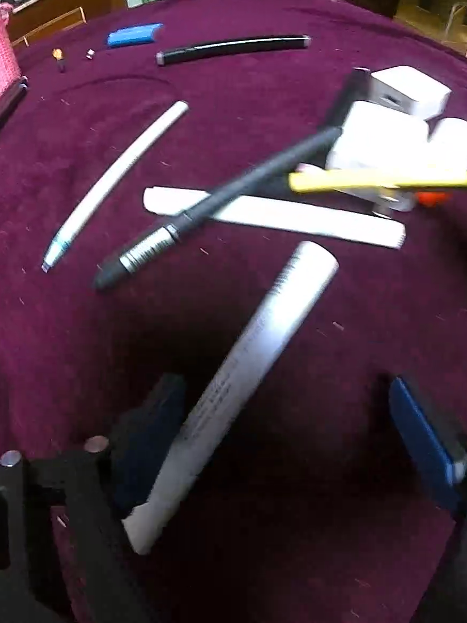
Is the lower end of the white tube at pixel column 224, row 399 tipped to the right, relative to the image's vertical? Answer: no
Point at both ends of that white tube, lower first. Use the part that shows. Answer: column 129, row 547 and column 321, row 247
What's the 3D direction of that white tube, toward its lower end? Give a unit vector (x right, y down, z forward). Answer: (-0.55, 0.80, -0.22)
